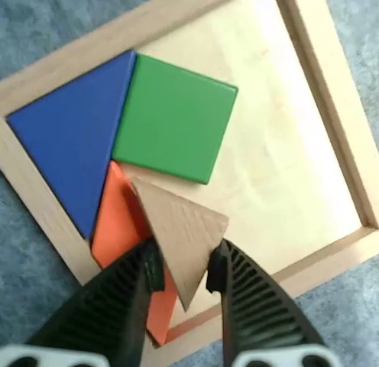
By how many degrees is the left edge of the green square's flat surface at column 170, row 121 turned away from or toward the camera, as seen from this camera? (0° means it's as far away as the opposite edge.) 2° toward
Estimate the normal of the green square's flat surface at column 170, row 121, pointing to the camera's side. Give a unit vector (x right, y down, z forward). x=0.09, y=0.21, z=-0.97
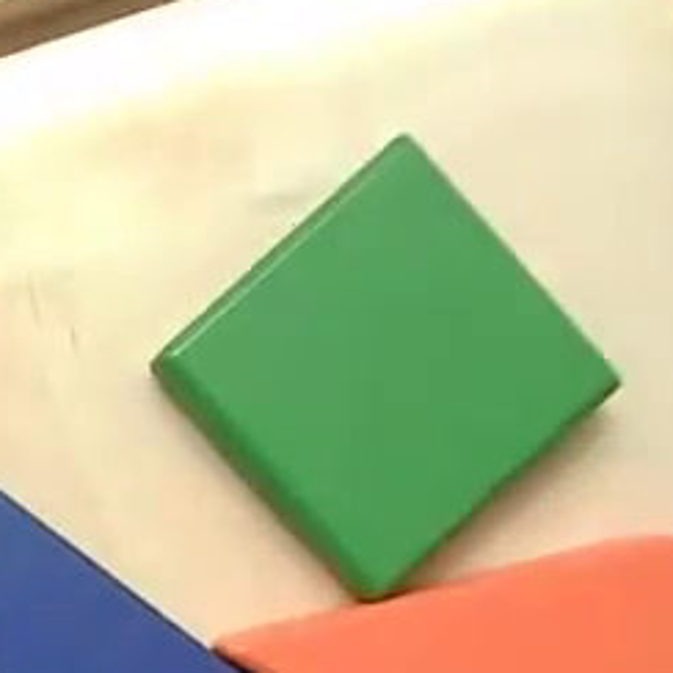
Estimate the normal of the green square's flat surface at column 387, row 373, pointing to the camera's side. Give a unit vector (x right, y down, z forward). x=0.24, y=-0.17, z=-0.96
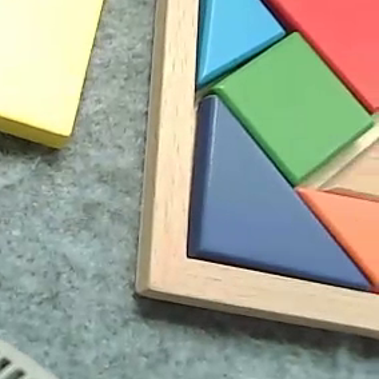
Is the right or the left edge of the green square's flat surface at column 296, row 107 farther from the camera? right
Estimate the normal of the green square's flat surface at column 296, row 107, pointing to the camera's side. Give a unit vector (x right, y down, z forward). x=0.42, y=-0.34, z=-0.84
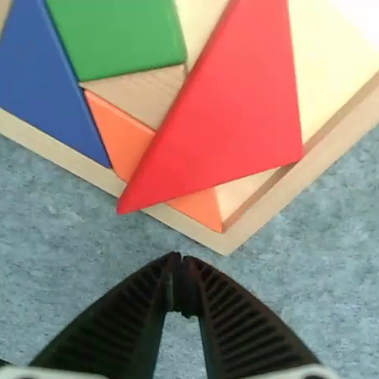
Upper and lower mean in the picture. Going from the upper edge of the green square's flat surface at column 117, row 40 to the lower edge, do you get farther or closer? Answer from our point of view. farther
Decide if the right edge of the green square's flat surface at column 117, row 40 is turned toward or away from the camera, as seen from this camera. toward
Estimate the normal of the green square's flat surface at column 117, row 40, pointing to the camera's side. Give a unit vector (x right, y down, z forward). x=-0.12, y=0.58, z=-0.81
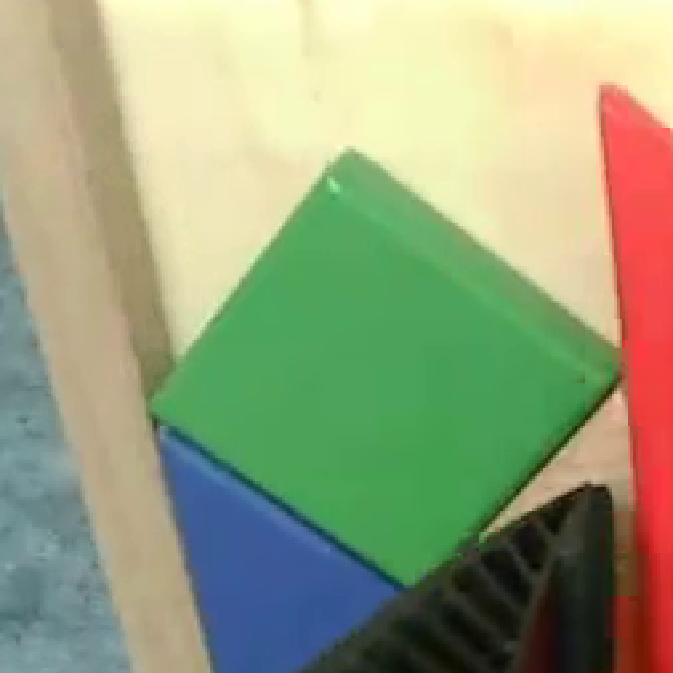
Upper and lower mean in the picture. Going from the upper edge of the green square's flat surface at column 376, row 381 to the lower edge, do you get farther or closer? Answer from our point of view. farther
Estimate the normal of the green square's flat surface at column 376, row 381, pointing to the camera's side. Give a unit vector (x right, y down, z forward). x=-0.31, y=0.40, z=-0.86
